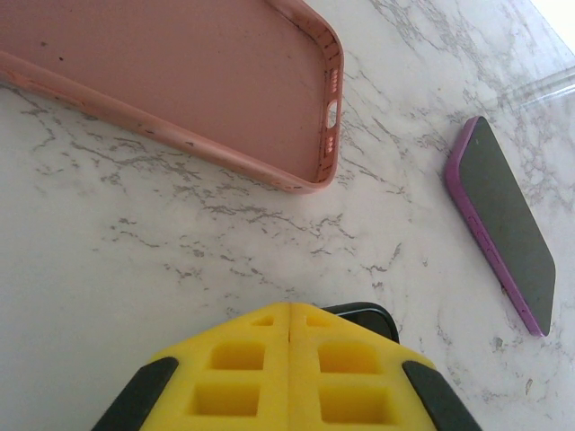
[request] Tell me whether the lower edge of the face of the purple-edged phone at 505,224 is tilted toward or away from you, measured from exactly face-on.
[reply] Toward.
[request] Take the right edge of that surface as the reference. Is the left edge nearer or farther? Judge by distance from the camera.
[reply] Nearer.
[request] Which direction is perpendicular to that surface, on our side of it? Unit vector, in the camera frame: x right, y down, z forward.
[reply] (0.62, -0.15, -0.77)
